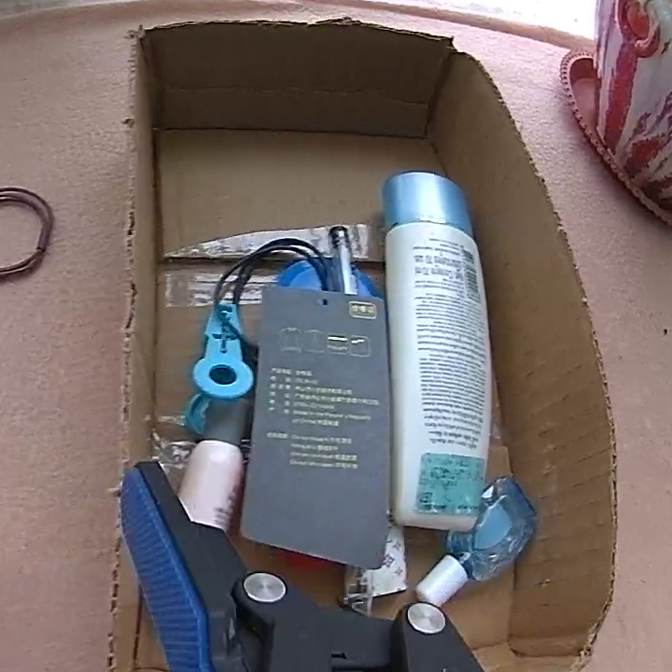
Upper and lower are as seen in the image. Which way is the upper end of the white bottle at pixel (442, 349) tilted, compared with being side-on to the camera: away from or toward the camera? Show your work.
Ends: upper (420, 169); lower (436, 530)
Axis, lower to upper (right, down, forward): x=0.02, y=-0.91, z=0.42
Result: Away from the camera.
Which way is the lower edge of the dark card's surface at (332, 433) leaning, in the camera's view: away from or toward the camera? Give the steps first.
Normal (right, down, forward): x=0.21, y=-0.49, z=-0.85
Result: Toward the camera.
